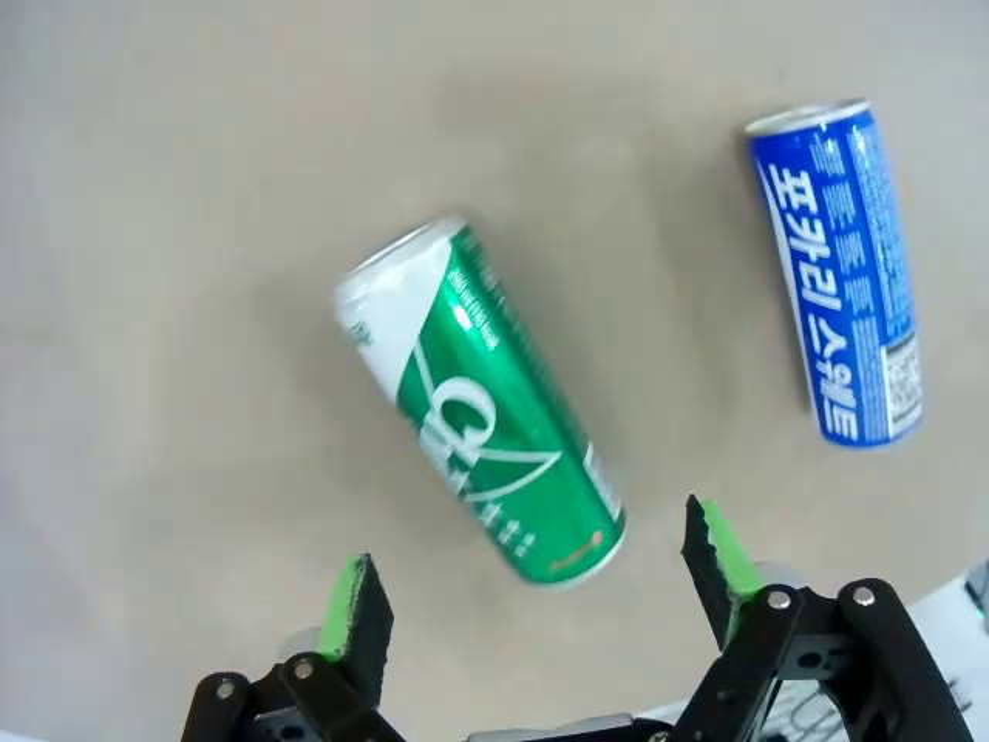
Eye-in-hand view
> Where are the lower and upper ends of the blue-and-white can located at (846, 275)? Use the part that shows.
(874, 448) and (797, 107)
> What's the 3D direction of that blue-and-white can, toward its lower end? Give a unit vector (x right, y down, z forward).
[0.41, 0.86, 0.29]
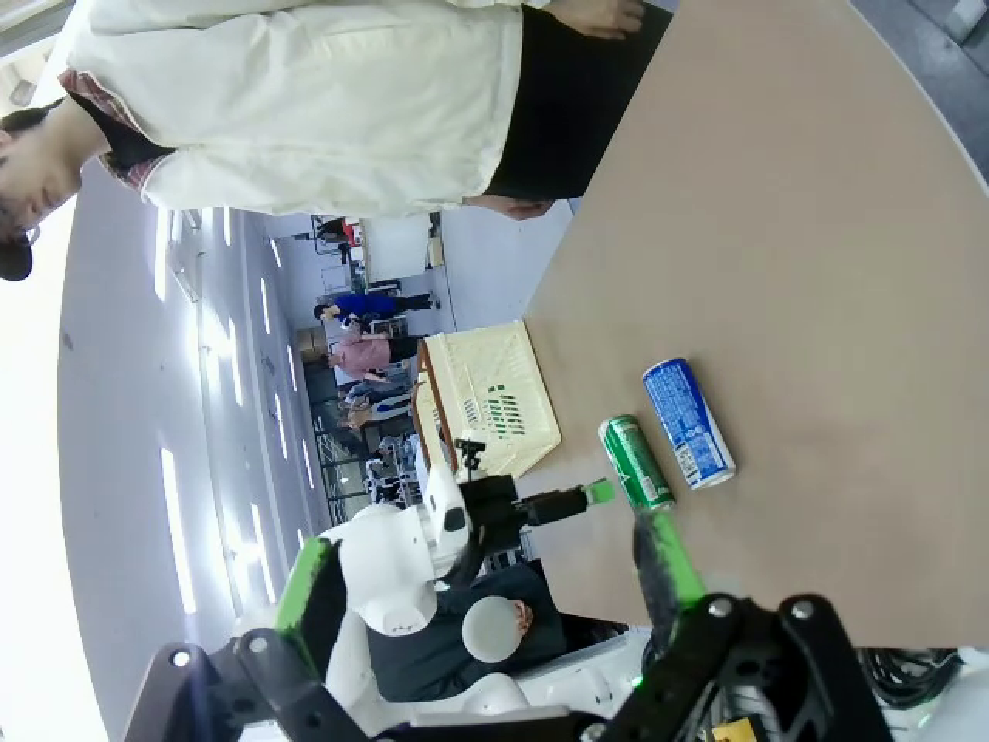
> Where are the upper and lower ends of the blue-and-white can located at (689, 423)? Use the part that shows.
(660, 363) and (716, 485)
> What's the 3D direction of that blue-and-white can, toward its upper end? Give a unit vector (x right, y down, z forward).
[-0.29, -0.85, 0.45]
